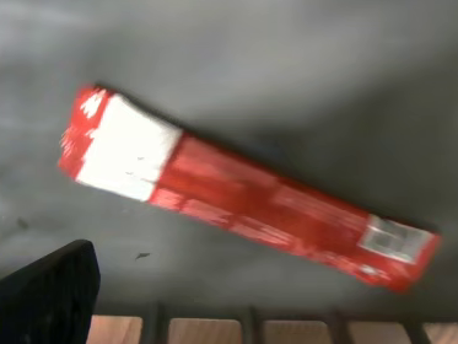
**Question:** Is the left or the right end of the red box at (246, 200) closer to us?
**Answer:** left

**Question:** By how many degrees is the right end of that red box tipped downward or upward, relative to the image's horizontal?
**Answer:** 22° down

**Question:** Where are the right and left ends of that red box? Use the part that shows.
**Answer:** (429, 274) and (62, 124)

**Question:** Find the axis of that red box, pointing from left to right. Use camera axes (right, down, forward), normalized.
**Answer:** (0.90, 0.39, 0.20)

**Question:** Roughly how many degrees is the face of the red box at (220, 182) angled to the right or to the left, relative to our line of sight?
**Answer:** 0°

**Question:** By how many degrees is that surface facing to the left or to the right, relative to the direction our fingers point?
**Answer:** 8° right

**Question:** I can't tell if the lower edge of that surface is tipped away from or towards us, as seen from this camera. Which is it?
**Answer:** away

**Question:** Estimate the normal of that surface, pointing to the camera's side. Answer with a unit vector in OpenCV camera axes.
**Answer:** (0.02, 0.39, -0.92)

